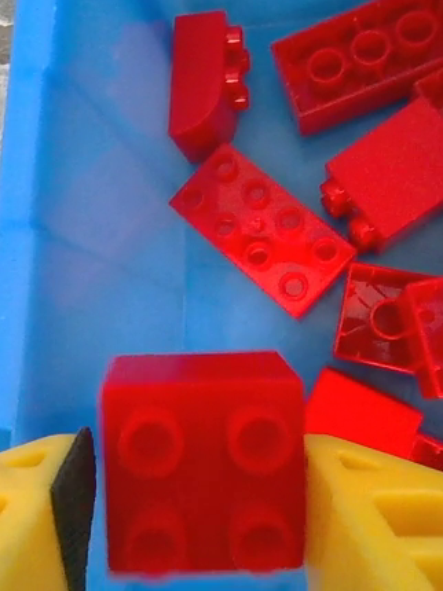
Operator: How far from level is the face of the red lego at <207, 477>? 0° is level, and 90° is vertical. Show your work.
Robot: Normal (right, down, forward): x=0.01, y=0.11, z=-0.99
Up: x=-0.21, y=-0.11, z=-0.97
Result: 18°
